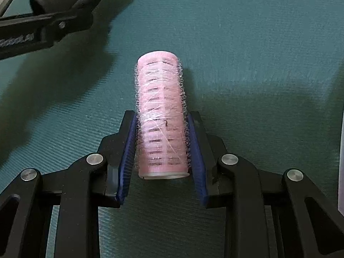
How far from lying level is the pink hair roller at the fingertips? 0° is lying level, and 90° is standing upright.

8°

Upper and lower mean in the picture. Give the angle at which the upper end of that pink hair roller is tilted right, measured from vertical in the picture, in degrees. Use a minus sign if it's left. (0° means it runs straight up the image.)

-3

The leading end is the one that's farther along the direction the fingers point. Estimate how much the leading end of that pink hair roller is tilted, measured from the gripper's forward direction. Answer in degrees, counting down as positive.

-44

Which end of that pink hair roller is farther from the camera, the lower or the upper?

the upper end

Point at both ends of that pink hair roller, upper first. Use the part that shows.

column 159, row 51 and column 165, row 178

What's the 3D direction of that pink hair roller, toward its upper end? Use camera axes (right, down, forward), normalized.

(-0.06, -0.97, 0.23)

